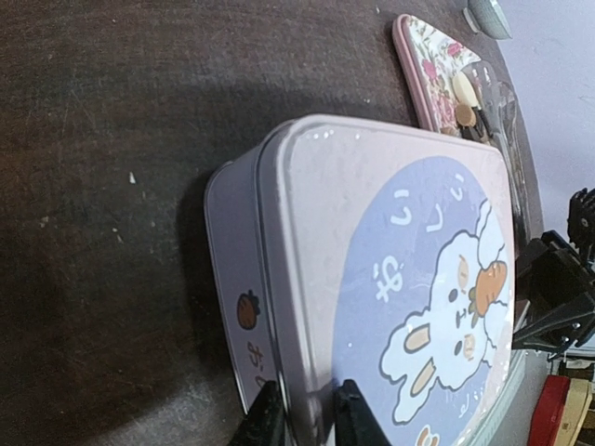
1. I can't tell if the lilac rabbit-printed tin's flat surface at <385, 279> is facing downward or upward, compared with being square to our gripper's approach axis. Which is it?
up
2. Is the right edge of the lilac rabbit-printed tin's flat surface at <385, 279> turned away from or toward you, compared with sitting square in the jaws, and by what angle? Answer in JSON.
{"direction": "away", "degrees": 36}
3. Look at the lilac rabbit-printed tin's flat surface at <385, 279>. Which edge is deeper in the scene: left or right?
right
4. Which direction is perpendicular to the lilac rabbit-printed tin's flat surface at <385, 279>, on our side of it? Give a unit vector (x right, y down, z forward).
(0.56, -0.05, -0.83)
